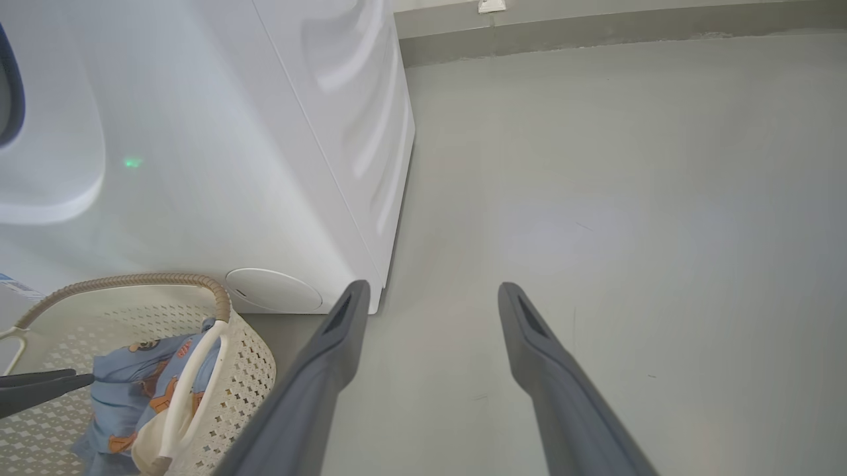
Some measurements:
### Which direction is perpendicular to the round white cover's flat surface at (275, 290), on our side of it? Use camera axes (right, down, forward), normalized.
x=-0.09, y=0.78, z=-0.62

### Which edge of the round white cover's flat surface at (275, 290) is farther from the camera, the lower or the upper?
the lower edge

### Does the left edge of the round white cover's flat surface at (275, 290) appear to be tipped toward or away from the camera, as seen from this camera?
away from the camera

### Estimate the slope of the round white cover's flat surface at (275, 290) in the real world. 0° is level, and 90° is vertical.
88°

